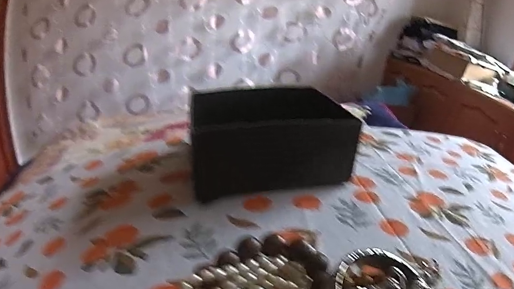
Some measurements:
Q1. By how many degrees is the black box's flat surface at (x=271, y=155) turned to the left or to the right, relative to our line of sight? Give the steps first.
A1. Normal (right, down, forward): (0.18, 0.38, -0.91)
Result: 14 degrees right

